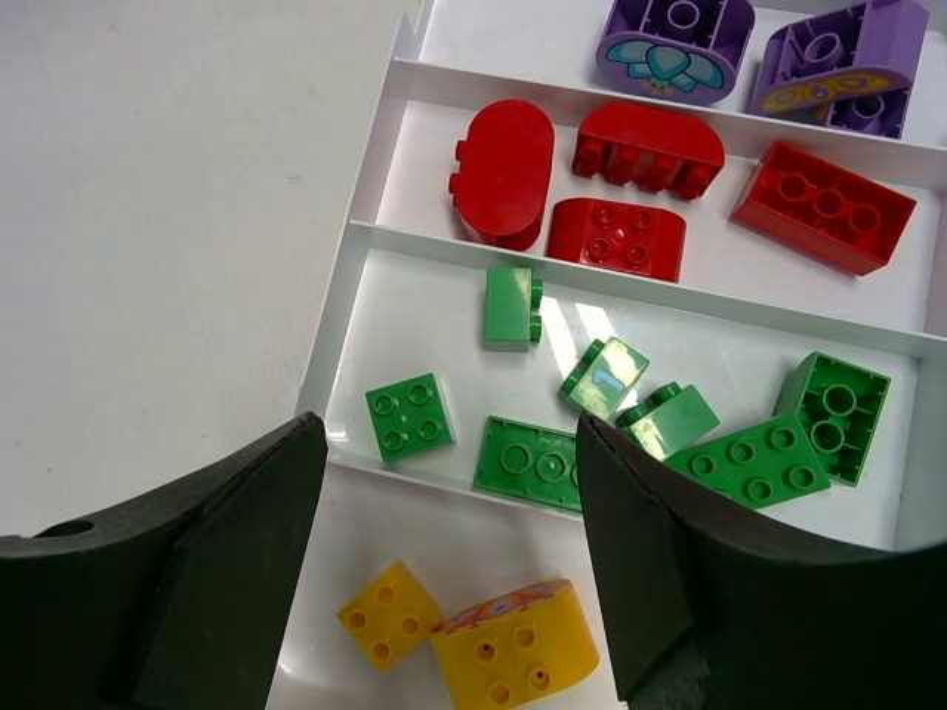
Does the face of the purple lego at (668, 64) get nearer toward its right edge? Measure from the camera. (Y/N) Y
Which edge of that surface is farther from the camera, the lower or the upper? Lower
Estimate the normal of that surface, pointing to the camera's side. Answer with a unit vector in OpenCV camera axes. x=-0.33, y=0.93, z=-0.14
